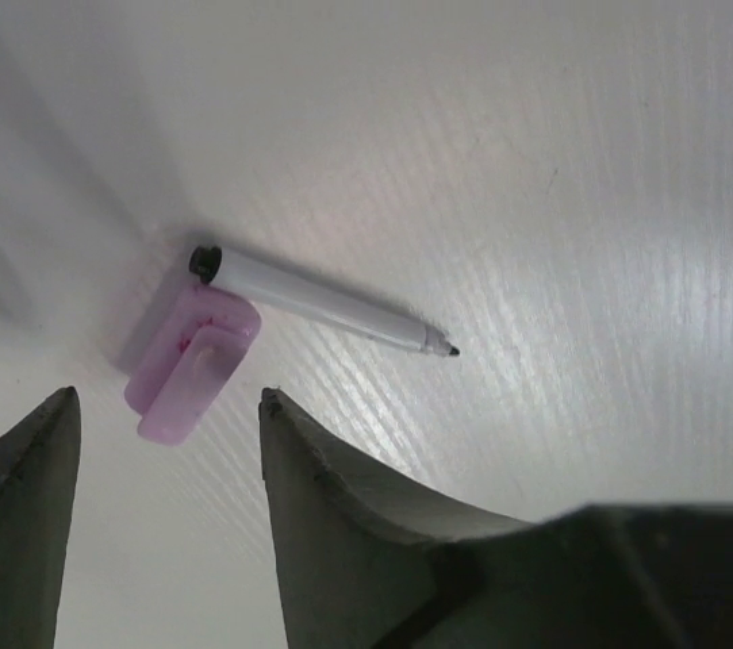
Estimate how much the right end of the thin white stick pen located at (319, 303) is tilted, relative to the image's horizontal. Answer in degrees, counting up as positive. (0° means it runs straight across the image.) -20
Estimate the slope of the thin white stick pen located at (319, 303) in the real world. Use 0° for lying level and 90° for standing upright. 1 degree
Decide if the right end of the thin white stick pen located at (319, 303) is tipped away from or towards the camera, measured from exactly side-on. Away
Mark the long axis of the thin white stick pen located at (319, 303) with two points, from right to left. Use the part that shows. (459, 353) and (191, 257)
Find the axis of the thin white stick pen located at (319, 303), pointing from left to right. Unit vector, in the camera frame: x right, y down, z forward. [0.75, 0.28, 0.60]
